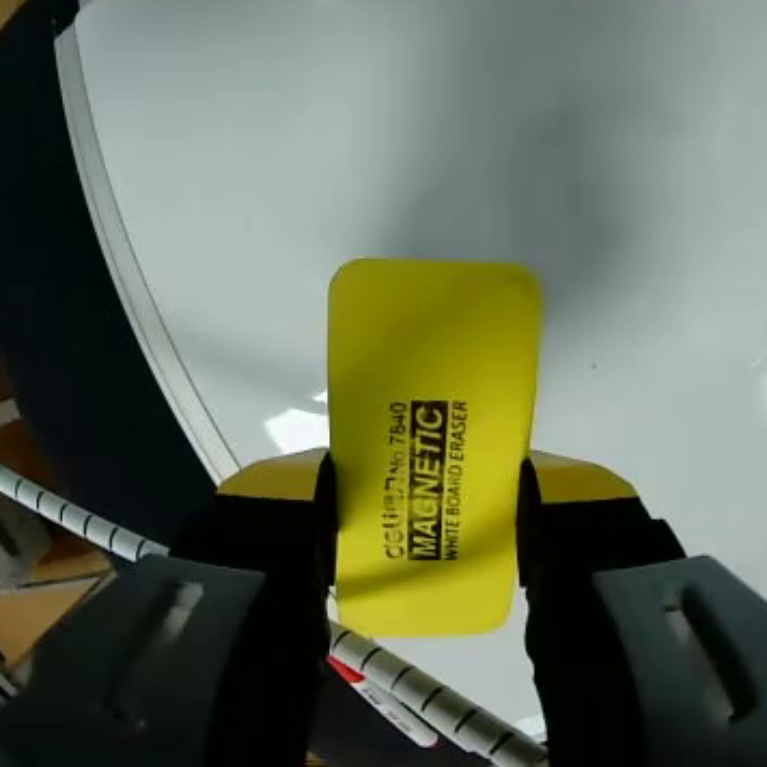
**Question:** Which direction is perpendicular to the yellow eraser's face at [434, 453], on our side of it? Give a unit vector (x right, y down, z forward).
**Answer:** [-0.06, 0.19, -0.98]

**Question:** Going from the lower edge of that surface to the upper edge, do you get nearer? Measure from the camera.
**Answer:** Yes.

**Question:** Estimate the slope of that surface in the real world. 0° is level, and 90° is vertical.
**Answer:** 4°.

